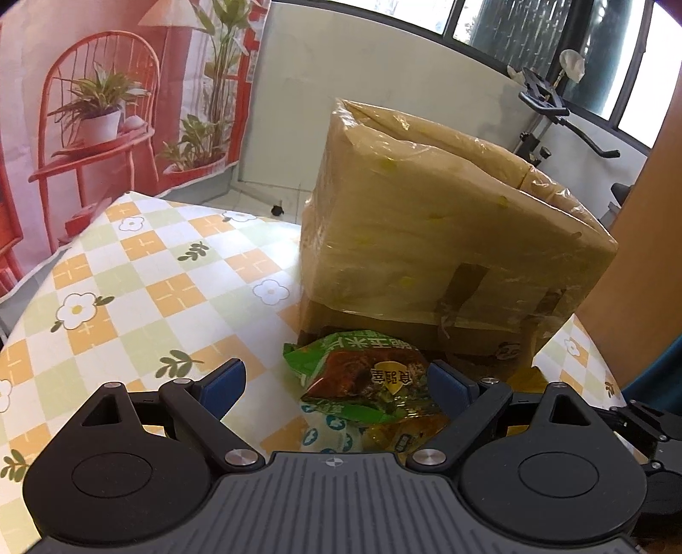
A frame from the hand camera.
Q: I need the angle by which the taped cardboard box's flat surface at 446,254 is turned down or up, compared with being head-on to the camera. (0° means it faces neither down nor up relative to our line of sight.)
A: 38° down
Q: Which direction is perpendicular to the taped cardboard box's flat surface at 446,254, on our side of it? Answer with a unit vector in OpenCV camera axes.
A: [0.01, 0.65, -0.76]
